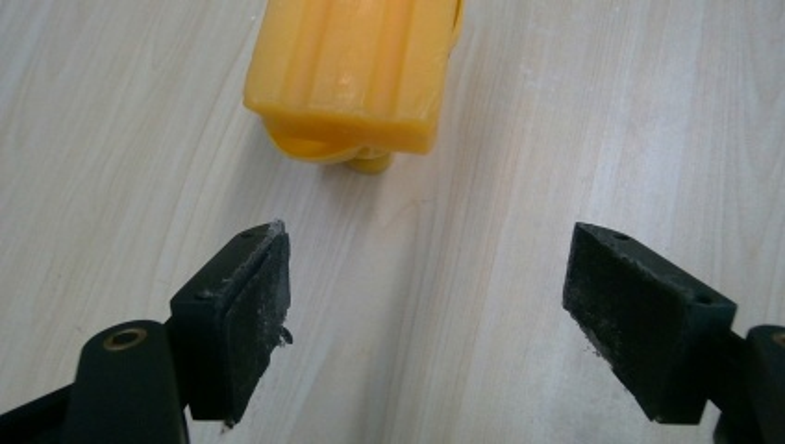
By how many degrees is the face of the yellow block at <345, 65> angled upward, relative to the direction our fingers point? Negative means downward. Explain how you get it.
Normal (right, down, forward): (-0.06, -0.19, -0.98)
Fingers: (0.00, -0.30, 0.95)
Result: 28
